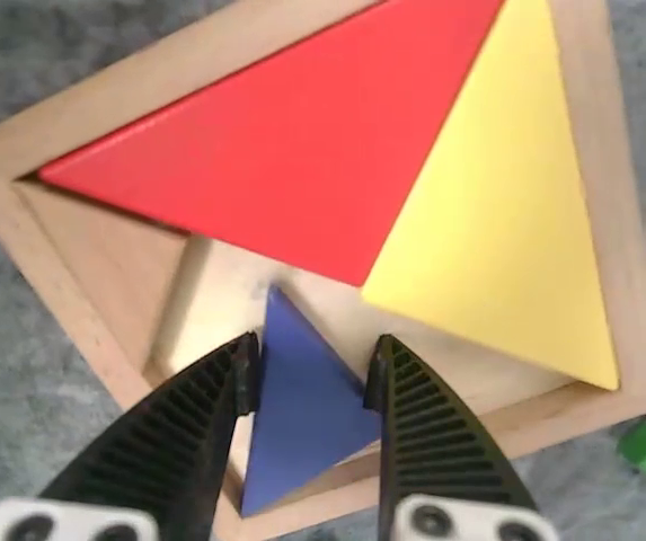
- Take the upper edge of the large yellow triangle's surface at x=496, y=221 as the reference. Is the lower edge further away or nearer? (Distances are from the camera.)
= Further away
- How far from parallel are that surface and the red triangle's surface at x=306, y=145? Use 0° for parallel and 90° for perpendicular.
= 1 degree
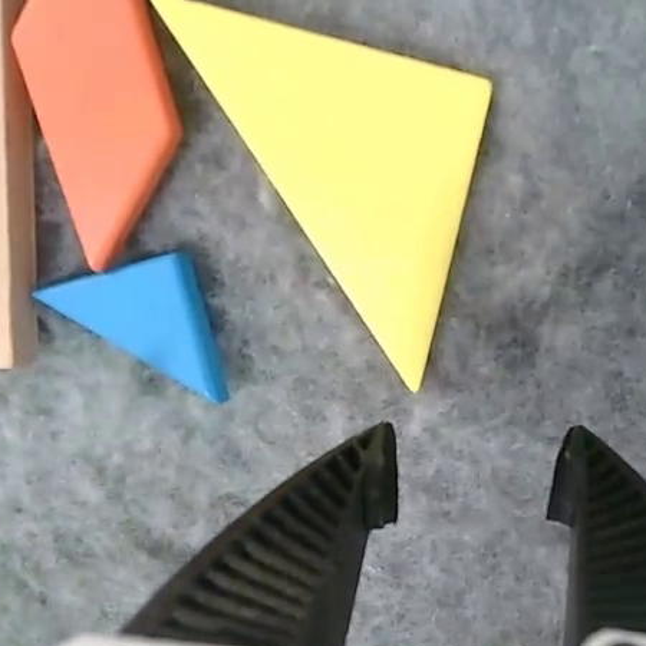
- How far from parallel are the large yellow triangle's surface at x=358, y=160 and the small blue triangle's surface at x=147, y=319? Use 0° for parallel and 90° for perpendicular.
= 4 degrees
